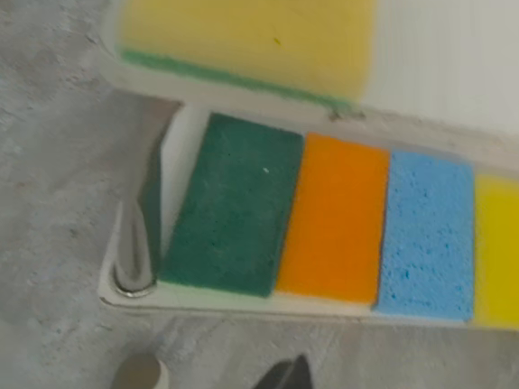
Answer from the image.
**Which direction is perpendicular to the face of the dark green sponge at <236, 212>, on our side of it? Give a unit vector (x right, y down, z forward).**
(0.17, -0.34, -0.92)

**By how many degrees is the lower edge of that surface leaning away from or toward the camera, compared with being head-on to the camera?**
19 degrees toward

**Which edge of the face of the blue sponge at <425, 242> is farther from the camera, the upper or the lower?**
Upper

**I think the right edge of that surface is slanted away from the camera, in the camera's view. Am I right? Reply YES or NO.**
YES

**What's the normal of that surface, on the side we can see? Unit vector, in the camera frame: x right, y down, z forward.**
(0.16, -0.35, -0.92)

